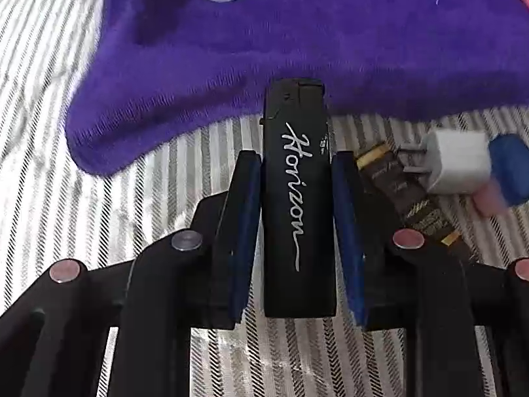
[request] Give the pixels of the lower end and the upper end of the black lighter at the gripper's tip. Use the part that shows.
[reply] [302, 319] and [294, 78]
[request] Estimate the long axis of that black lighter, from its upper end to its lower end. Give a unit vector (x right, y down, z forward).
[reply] x=0.00, y=0.98, z=-0.19
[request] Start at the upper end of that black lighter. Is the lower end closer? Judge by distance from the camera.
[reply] yes
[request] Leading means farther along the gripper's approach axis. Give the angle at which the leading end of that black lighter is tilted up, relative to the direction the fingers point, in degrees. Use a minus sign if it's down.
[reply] 44
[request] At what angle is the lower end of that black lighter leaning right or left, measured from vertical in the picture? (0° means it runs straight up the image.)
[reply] 2° right
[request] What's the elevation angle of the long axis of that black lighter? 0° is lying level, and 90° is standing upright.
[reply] 10°
